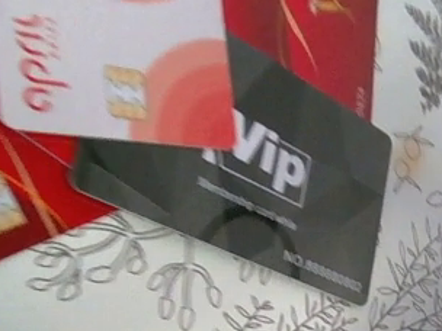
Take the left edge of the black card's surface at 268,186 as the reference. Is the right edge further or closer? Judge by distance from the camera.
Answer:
Further
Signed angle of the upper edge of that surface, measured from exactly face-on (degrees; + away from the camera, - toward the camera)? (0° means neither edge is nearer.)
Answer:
18
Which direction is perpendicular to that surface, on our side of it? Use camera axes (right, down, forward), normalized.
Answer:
x=0.51, y=-0.28, z=-0.81
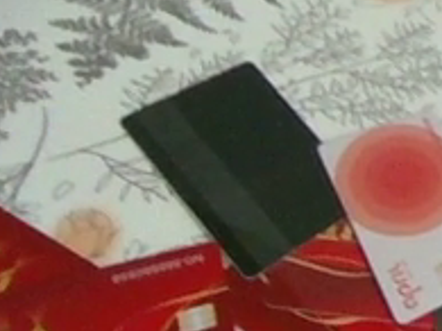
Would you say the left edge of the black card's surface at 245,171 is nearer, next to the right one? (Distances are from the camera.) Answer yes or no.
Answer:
Yes
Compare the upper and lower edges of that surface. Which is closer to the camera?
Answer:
Lower
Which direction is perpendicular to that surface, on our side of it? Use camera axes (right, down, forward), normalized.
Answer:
x=0.16, y=-0.50, z=-0.85
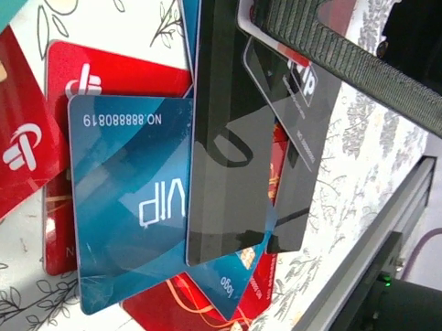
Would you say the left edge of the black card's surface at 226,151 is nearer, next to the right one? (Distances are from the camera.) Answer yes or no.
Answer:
Yes
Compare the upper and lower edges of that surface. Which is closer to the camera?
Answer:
Upper
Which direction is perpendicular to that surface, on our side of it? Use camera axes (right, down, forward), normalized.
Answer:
x=0.85, y=0.10, z=-0.52
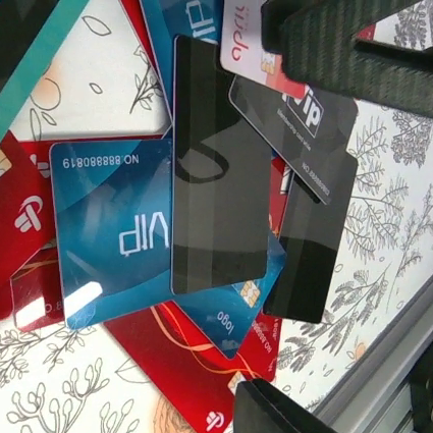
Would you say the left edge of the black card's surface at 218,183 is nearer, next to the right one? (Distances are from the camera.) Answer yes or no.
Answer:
Yes
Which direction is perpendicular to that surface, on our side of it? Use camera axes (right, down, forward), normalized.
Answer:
x=0.76, y=0.04, z=-0.65
